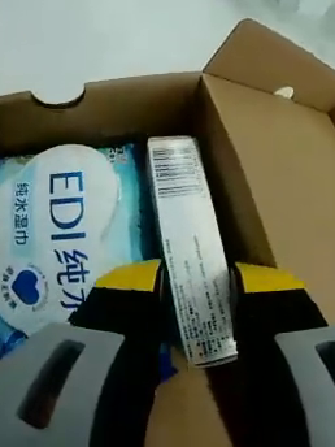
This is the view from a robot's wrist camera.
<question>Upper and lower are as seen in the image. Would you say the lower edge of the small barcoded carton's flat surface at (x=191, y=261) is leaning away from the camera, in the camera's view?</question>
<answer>no</answer>
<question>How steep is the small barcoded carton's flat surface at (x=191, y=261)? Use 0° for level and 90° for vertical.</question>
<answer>7 degrees</answer>
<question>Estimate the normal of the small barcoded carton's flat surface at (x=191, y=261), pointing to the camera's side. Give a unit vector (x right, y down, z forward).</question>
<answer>(0.02, -0.30, -0.95)</answer>
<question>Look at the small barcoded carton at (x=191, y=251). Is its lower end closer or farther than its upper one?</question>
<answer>closer</answer>
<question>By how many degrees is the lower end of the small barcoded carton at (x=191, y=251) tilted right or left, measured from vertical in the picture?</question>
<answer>right by 11 degrees</answer>
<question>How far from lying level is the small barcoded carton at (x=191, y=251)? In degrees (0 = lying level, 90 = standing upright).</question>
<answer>2 degrees</answer>
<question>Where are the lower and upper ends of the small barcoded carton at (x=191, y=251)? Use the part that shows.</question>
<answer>(x=214, y=365) and (x=170, y=135)</answer>
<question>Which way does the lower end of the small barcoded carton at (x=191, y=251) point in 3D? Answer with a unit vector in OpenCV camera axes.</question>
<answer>(0.14, 0.95, -0.29)</answer>
